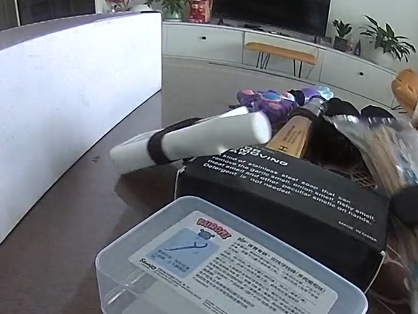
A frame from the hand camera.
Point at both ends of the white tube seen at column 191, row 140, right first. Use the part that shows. column 271, row 126 and column 111, row 162
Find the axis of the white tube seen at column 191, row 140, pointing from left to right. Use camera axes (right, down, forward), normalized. (0.81, -0.16, -0.56)
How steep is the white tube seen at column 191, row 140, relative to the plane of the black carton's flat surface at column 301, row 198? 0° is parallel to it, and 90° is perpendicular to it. 27 deg
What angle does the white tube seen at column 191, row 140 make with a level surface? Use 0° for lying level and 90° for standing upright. 28 deg
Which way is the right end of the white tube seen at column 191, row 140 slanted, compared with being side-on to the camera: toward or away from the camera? toward
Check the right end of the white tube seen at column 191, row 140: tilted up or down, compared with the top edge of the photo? up
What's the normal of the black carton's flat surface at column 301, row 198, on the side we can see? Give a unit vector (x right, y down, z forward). (0.07, -0.89, -0.45)
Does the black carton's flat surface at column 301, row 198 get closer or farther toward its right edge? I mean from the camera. farther
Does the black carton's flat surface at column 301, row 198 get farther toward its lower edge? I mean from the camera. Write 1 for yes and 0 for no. 0
